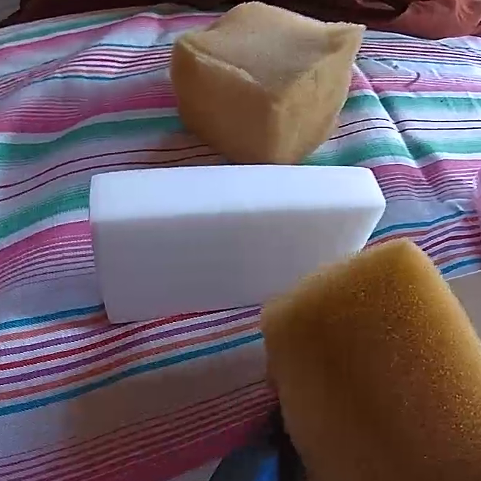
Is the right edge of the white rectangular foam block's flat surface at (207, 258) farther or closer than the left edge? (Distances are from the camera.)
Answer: Farther
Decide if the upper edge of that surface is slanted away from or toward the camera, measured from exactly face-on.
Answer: Toward the camera
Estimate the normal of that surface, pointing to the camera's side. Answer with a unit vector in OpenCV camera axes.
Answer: (0.19, 0.79, -0.58)
